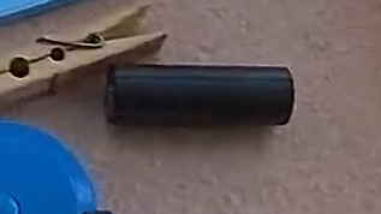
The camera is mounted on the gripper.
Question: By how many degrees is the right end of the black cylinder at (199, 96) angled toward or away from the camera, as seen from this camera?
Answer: Away from the camera by 16°

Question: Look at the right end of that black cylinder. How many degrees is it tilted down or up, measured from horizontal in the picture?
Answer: 0°

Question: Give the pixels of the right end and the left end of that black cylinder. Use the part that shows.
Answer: (293, 96) and (105, 96)

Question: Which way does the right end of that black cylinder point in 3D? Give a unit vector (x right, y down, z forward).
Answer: [0.96, 0.00, 0.26]

